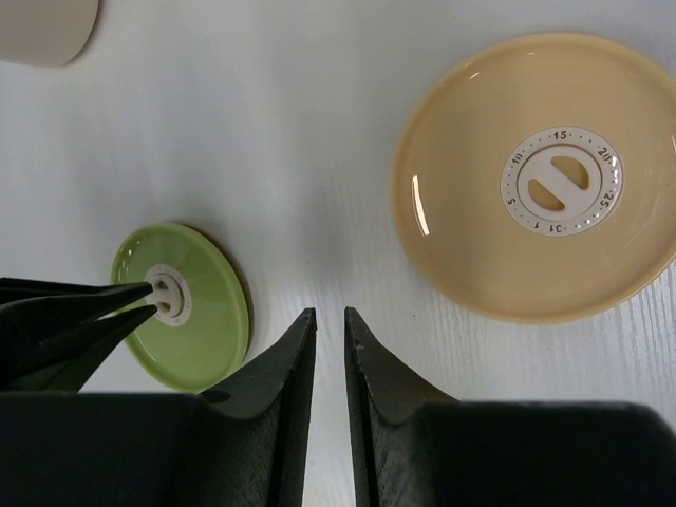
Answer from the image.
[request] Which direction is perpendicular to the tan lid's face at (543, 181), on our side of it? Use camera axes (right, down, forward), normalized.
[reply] x=-0.44, y=0.20, z=-0.88
